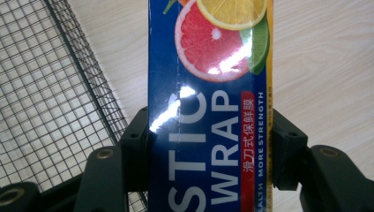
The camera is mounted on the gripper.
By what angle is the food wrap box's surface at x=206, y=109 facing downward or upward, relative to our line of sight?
Downward by 1 degree.
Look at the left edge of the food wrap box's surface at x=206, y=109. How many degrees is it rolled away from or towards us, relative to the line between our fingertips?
Away from us by 2 degrees.
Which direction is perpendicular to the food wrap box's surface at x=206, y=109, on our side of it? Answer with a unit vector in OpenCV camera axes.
x=-0.04, y=0.01, z=-1.00
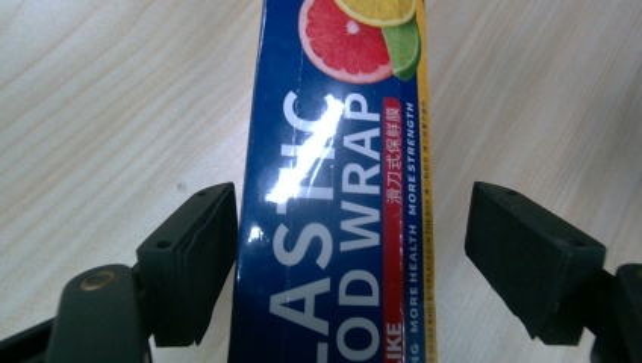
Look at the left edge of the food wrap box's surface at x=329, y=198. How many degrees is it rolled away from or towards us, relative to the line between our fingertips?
Towards us by 7 degrees.
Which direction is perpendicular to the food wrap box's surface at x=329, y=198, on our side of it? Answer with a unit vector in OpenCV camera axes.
x=0.13, y=-0.18, z=-0.98
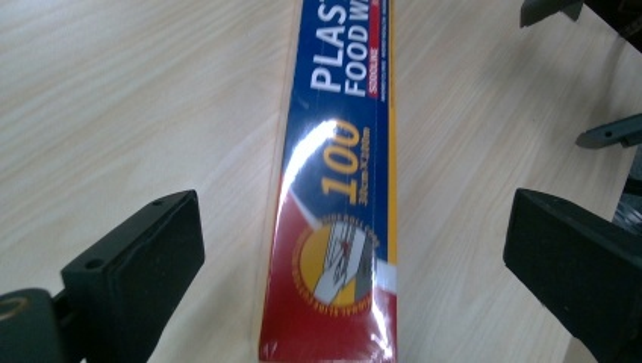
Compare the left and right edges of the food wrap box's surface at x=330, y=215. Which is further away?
The right edge.
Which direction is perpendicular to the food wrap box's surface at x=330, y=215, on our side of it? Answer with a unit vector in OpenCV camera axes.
x=0.23, y=-0.28, z=-0.93
